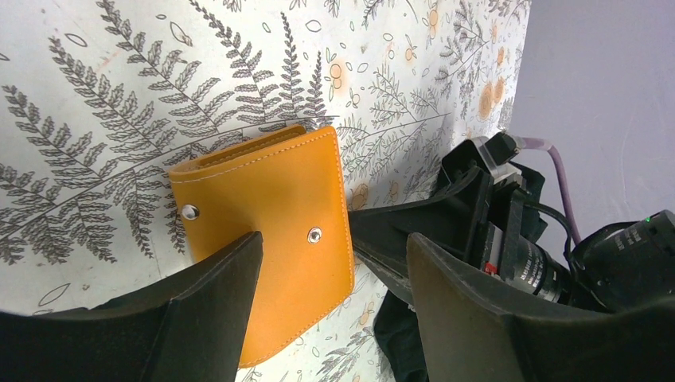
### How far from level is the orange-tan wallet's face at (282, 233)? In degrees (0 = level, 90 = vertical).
12°

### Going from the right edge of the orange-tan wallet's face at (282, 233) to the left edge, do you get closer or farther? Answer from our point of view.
closer

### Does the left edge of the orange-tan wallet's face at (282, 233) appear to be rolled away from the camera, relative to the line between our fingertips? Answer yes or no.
no

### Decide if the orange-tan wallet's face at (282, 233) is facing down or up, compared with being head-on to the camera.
down

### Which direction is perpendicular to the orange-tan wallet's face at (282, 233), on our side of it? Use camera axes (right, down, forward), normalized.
(0.60, 0.24, -0.77)

